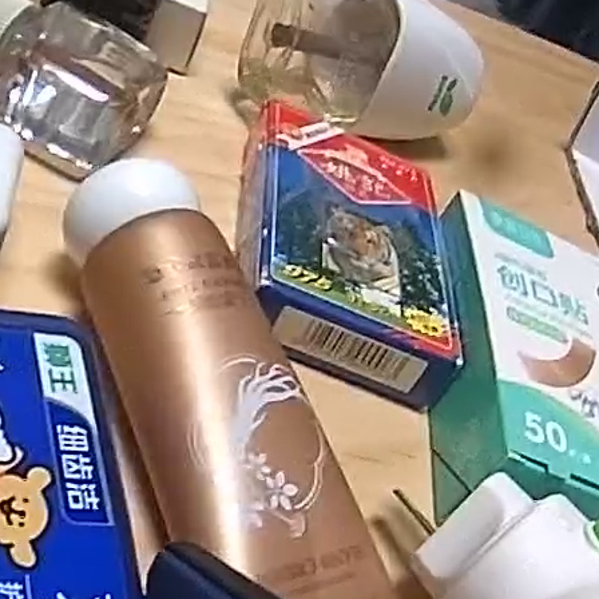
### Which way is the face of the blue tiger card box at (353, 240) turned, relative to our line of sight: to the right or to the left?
right

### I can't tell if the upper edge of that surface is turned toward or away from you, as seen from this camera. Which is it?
away

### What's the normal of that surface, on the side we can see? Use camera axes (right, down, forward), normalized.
(0.43, -0.69, -0.59)

